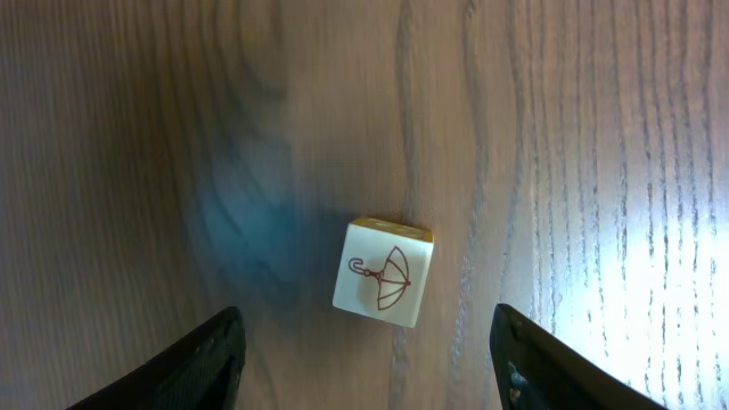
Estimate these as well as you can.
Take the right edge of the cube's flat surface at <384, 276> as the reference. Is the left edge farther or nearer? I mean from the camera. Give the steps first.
Normal (right, down, forward): [-0.19, 0.06, -0.98]
Result: farther
